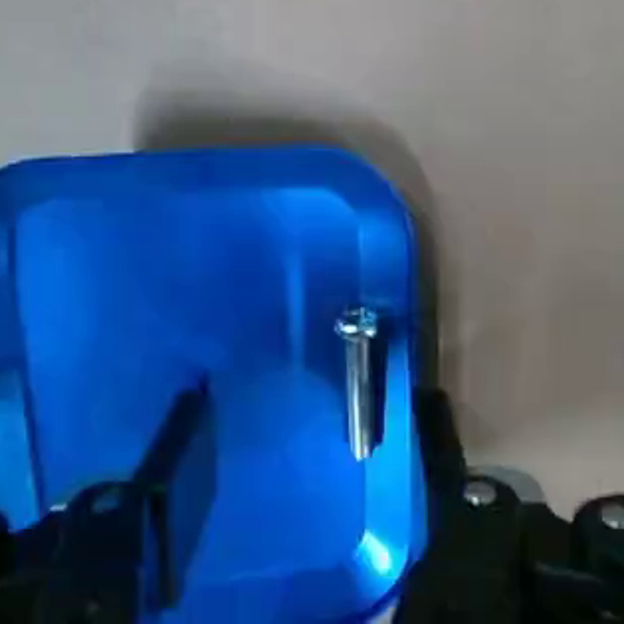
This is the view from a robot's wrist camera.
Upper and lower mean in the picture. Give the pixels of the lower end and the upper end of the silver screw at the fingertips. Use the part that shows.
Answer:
<363, 460> and <355, 308>
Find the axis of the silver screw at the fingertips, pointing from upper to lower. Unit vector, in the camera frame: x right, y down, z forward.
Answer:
(0.06, 0.93, 0.37)
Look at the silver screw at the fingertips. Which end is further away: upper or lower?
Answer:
lower
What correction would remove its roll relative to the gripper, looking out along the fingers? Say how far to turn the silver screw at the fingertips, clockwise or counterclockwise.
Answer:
turn it CW by 2°
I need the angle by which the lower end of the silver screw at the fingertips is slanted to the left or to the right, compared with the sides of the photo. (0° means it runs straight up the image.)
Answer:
right by 3°
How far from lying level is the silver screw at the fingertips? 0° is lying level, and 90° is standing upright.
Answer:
1°
